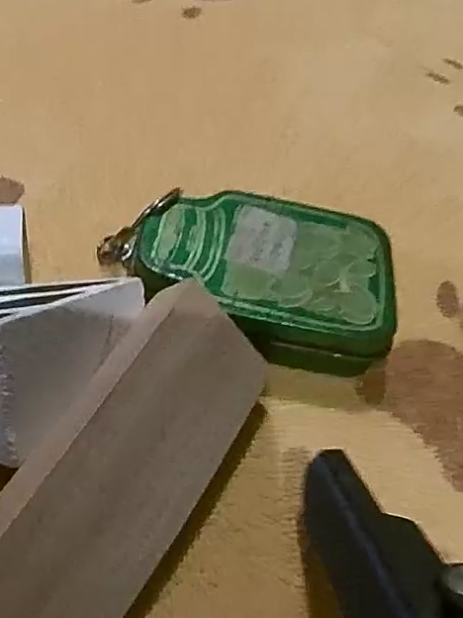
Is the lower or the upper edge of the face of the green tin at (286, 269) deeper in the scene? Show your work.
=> Normal (right, down, forward): (0.17, -0.57, -0.80)
Result: Upper.
